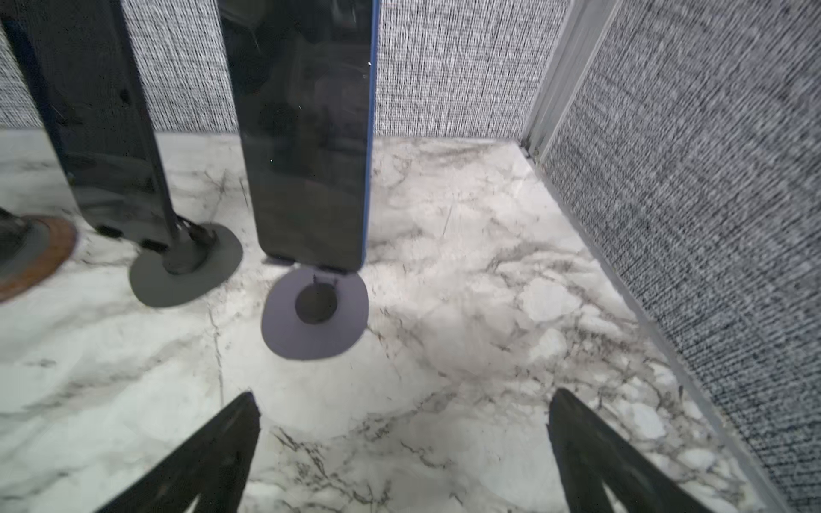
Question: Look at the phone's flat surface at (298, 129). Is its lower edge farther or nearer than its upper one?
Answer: farther

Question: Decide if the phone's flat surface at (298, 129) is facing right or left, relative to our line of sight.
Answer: left

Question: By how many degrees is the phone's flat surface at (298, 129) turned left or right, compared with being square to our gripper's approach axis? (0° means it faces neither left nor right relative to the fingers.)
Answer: left by 11 degrees

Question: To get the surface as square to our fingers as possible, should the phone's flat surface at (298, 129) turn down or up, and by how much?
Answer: turn it up by 6 degrees

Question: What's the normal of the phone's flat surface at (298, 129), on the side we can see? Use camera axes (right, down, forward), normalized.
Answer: [-0.15, 0.55, -0.82]

